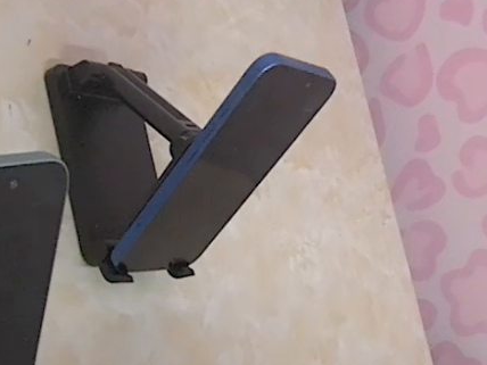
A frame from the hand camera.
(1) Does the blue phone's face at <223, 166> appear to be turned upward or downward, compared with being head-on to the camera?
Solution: down
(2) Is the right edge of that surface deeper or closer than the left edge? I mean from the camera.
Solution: deeper
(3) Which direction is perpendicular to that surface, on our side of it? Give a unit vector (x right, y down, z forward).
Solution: x=0.54, y=0.73, z=-0.43
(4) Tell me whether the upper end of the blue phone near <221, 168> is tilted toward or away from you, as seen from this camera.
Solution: toward
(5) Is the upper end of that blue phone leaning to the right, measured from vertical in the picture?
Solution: yep
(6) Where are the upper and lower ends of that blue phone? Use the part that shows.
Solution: <312, 54> and <130, 281>
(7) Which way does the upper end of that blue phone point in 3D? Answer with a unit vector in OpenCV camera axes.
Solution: x=0.61, y=-0.69, z=-0.39
